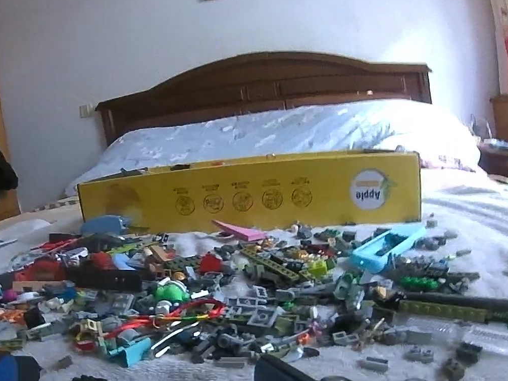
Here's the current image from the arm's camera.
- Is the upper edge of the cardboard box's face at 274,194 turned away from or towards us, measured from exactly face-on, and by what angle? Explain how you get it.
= Normal (right, down, forward): (-0.05, 0.16, -0.99)
Result: 10° towards
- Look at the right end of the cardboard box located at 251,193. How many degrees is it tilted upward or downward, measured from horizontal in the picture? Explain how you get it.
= Ends: right 421,187; left 79,208
Result: 3° up
